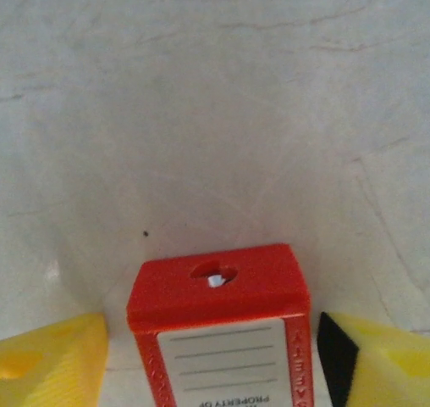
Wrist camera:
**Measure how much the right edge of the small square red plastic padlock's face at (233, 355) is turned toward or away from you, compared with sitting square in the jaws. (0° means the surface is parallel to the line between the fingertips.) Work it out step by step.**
Normal (right, down, forward): [0.03, 0.35, -0.94]
Line between the fingertips: [1.00, -0.01, 0.01]
Result: 1° away from me

